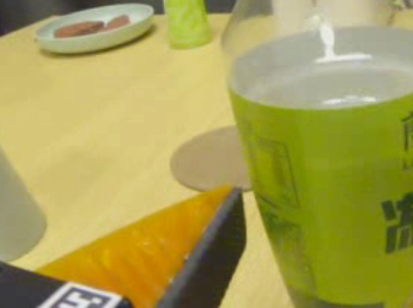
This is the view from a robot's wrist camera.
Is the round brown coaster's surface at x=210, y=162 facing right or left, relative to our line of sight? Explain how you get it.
Normal (right, down, forward): x=-0.20, y=-0.82, z=-0.53
Result: left
